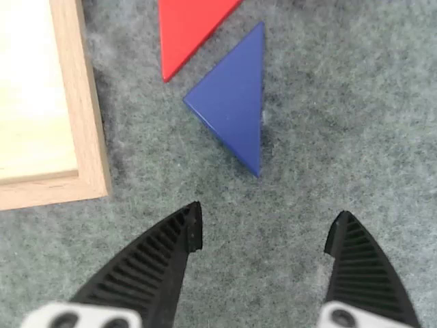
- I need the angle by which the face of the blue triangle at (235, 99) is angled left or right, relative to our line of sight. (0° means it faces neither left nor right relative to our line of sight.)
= right by 8°
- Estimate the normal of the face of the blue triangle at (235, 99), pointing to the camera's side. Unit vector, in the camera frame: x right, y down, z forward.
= (0.08, 0.10, -0.99)
